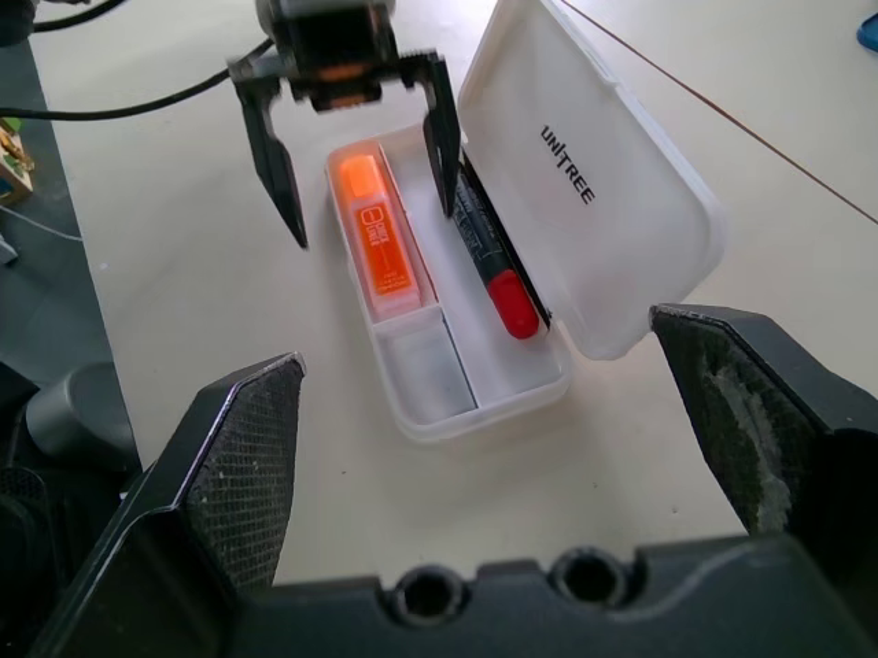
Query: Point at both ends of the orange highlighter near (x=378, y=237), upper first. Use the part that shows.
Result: (x=356, y=154) and (x=398, y=316)
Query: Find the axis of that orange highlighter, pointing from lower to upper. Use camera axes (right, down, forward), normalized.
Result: (-0.25, -0.85, 0.46)
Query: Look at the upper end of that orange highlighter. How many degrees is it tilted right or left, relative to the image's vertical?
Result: Left by 14 degrees.
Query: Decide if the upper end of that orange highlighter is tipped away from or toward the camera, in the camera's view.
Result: Away.
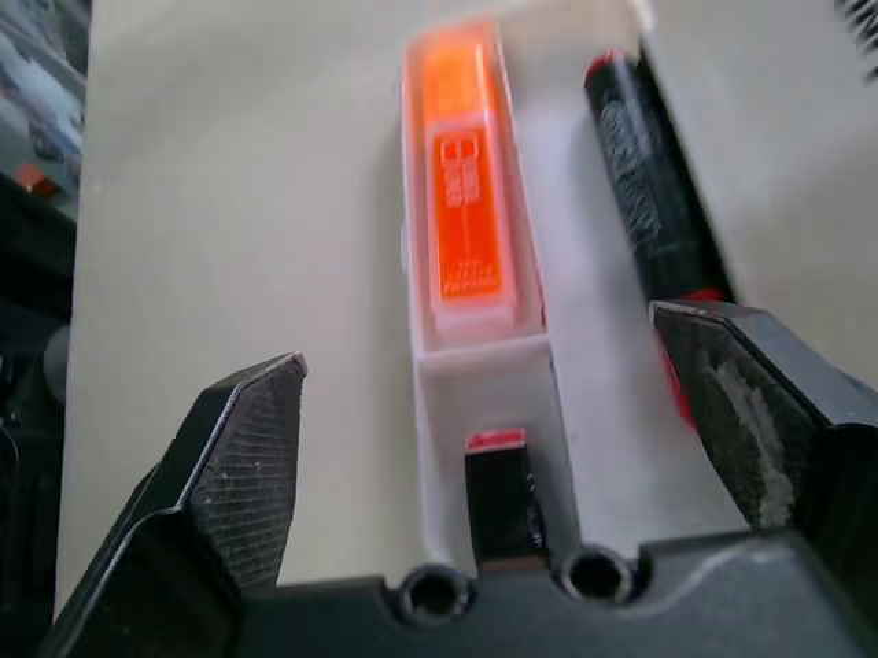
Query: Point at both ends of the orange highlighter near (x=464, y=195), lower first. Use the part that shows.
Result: (x=476, y=337) and (x=450, y=36)
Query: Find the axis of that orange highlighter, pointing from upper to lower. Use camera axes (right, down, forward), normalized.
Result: (0.05, 0.93, -0.37)
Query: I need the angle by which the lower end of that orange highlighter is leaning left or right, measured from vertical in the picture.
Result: Right by 5 degrees.
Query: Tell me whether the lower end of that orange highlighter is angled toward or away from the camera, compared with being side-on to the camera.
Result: Toward.
